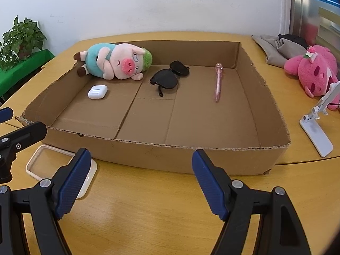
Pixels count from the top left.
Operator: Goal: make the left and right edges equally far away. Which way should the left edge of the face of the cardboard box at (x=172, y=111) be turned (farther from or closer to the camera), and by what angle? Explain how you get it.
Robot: Normal (right, down, forward): [-0.02, -0.67, -0.74]
Result: Turn it 1 degree closer to the camera
